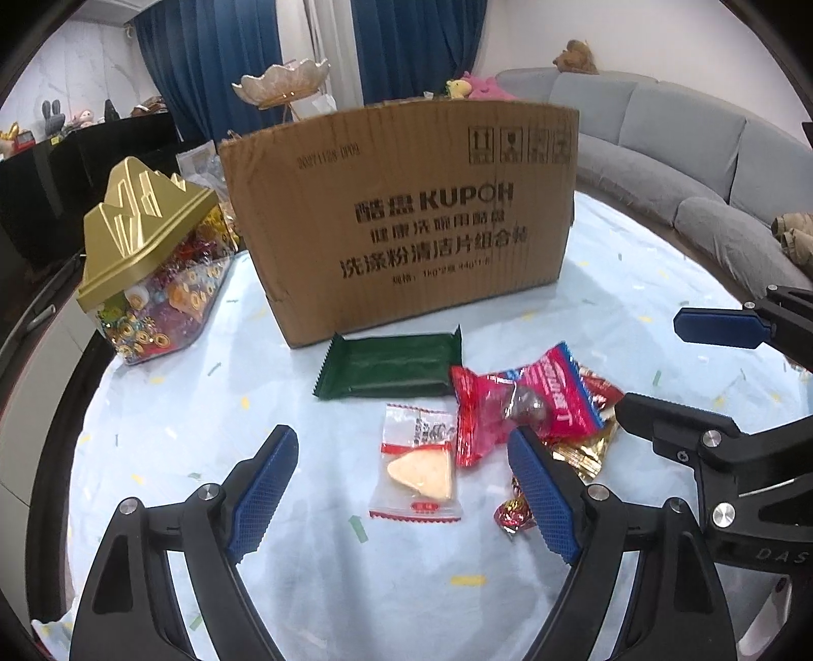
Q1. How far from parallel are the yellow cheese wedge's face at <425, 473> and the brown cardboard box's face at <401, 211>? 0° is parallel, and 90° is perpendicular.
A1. 87 degrees.

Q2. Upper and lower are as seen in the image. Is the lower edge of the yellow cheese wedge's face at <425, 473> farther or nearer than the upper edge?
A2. Nearer.

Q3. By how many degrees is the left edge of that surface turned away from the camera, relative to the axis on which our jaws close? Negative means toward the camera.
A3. 7

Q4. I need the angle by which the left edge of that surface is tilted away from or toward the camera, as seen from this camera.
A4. 3 degrees away.

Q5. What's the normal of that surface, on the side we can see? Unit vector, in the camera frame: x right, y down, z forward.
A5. (-0.11, -0.69, -0.72)

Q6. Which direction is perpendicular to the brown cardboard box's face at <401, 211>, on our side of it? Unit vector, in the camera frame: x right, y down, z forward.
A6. (0.27, 0.63, -0.72)

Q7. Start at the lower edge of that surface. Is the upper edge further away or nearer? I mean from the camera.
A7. Nearer.

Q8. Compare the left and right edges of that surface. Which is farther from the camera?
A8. Right.

